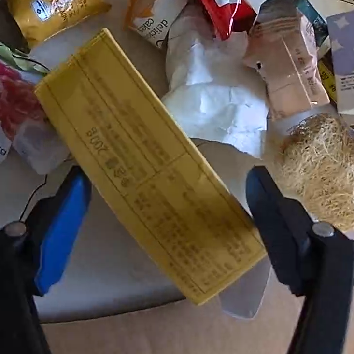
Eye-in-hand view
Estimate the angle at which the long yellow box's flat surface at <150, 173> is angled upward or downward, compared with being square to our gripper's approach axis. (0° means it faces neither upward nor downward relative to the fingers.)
22 deg up.
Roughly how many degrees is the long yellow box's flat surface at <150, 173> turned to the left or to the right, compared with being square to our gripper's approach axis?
4 deg left.
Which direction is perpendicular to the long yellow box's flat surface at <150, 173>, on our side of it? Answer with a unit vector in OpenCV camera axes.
(-0.03, 0.17, -0.99)
